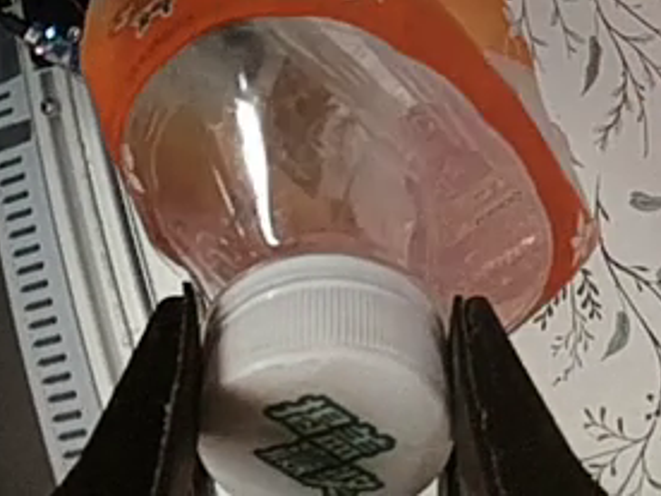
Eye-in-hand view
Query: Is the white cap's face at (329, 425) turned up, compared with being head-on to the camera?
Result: no
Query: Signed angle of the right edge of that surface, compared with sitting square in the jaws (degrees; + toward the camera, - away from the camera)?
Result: 4
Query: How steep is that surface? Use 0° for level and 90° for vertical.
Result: 37°
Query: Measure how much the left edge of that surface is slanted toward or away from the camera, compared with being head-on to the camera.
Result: 5° away
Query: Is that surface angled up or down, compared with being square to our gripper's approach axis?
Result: up
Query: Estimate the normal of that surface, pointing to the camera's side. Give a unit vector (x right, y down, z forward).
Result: (-0.06, 0.51, -0.86)
